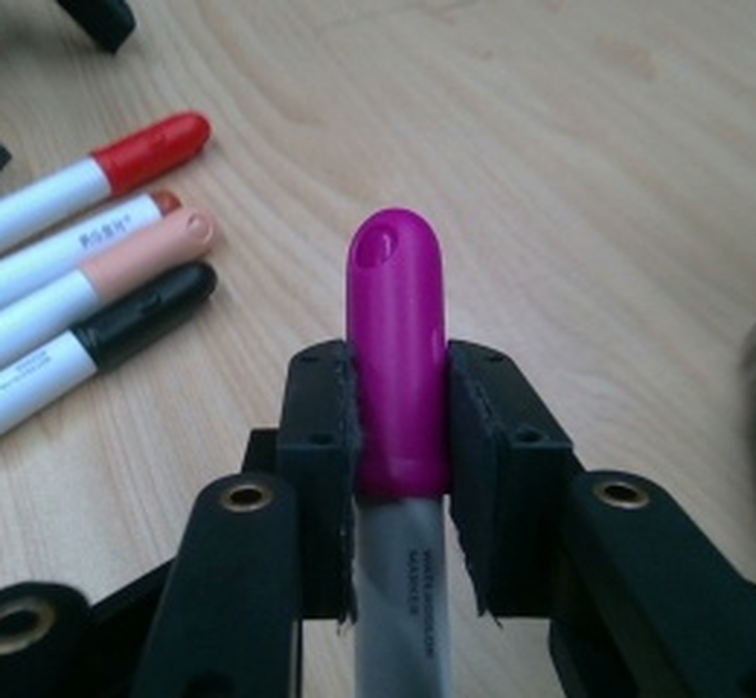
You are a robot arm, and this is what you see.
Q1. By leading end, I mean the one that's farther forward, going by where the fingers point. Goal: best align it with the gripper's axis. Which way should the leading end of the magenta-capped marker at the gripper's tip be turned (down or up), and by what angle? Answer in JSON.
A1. {"turn": "down", "degrees": 55}

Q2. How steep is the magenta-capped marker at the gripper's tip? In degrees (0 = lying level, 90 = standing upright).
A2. 17°.

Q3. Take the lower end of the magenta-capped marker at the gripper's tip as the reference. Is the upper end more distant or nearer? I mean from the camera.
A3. More distant.

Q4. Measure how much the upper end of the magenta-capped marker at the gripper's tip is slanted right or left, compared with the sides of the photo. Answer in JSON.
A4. {"direction": "left", "degrees": 2}

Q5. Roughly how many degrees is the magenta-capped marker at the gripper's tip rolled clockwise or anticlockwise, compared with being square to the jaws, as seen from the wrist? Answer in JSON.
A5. {"direction": "anticlockwise", "degrees": 1}

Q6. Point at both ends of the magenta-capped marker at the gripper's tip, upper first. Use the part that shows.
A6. (394,210) and (404,496)

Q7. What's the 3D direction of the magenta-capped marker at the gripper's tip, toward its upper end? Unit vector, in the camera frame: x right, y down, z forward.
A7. [-0.02, -0.96, 0.29]

